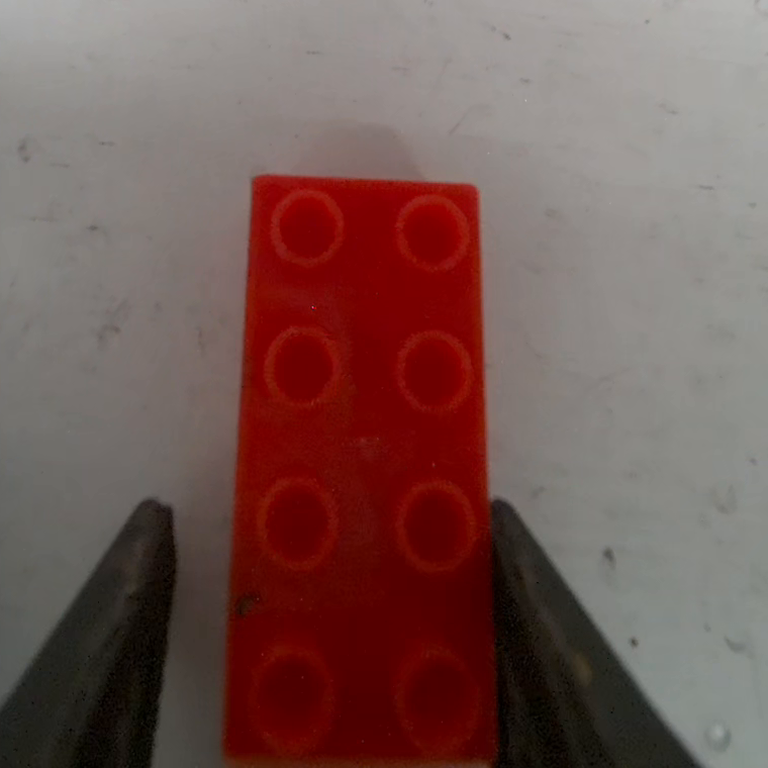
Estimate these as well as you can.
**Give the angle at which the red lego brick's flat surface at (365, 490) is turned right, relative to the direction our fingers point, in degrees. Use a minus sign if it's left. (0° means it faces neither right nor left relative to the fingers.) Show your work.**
Normal (right, down, forward): (0.13, 0.02, -0.99)
Fingers: (-0.07, -0.70, 0.71)
Result: 4

